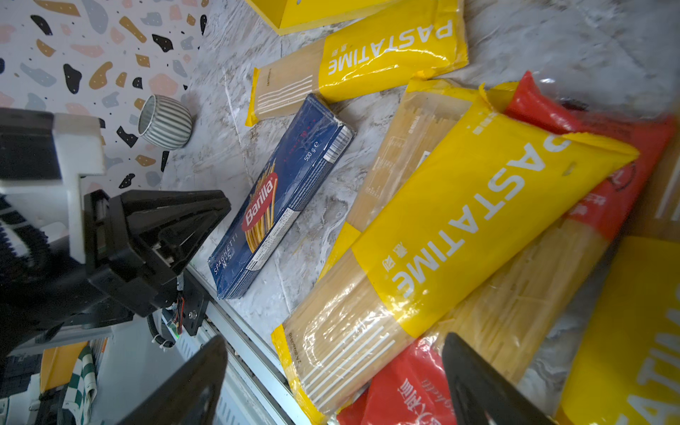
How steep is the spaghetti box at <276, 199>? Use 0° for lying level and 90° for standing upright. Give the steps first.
Ends: upper <335, 112>; lower <212, 294>
Axis, lower to upper (right, down, forward): (0.62, -0.74, -0.26)
Up: (-0.54, -0.16, -0.82)
Result: 0 degrees.

